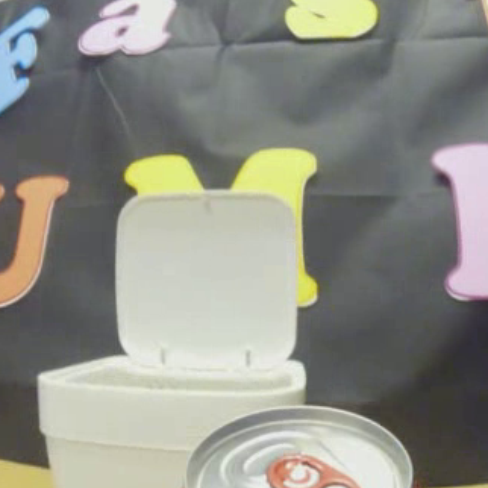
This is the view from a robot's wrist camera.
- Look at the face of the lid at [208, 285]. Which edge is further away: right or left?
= left
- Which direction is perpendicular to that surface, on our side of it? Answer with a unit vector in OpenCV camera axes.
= x=-0.14, y=-0.10, z=-0.99
